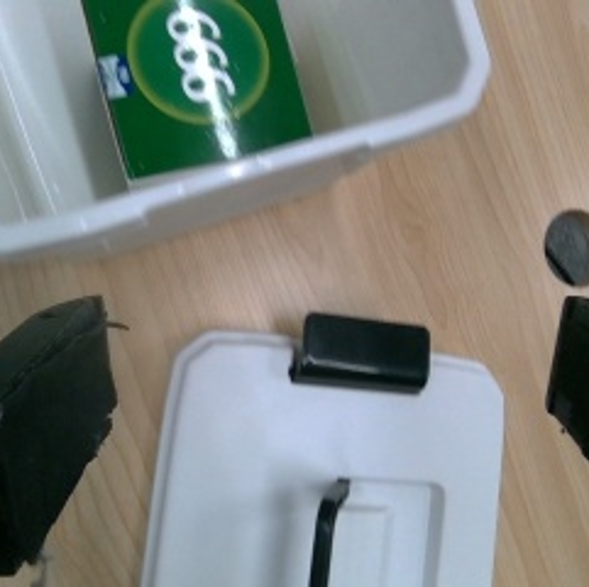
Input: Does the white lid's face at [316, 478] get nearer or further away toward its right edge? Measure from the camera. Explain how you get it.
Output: Normal (right, down, forward): [0.21, -0.03, -0.98]
Result: further away
